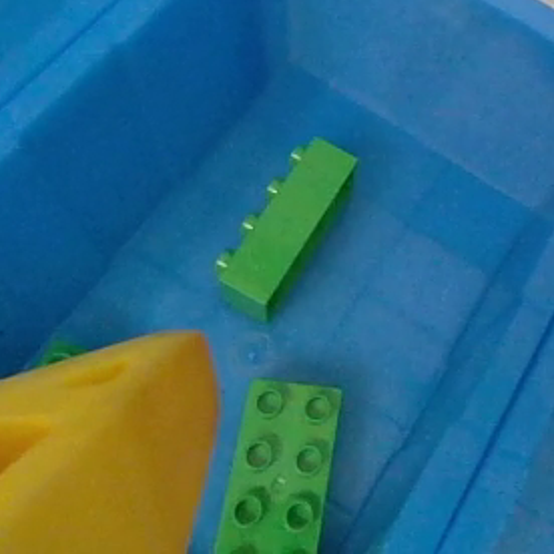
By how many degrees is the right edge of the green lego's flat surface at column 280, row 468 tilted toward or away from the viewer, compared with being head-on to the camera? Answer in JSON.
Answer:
{"direction": "none", "degrees": 0}
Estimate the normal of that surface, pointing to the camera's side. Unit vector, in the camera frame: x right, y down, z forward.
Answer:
(0.00, -0.29, -0.96)
